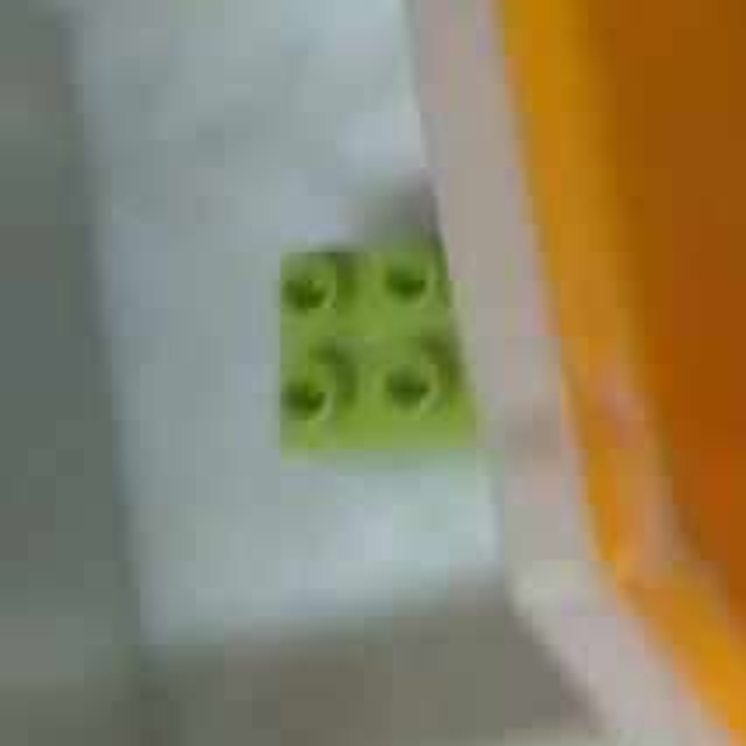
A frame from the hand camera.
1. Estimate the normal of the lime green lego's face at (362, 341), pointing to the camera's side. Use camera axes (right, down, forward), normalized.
(-0.51, -0.10, -0.85)
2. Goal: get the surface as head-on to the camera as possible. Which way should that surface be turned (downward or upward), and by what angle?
Turn it down by 8 degrees
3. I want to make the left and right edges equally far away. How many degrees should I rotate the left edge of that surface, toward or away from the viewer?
Turn it toward the viewer by 31 degrees
